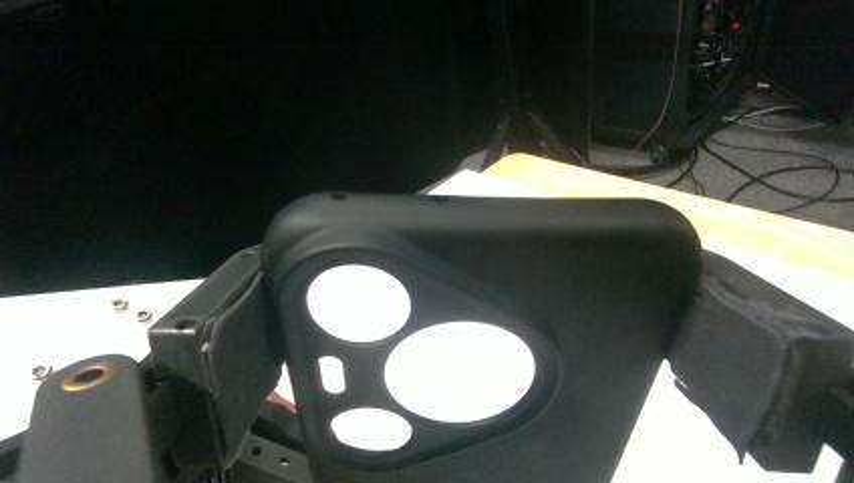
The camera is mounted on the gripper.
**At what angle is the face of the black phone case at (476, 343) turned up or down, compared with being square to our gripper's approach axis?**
6 degrees down

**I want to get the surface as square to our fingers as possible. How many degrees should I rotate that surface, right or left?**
Turn it 2 degrees left

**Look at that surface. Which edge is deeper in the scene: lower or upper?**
Lower

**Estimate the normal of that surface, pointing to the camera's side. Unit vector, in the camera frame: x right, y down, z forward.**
x=0.03, y=0.41, z=-0.91

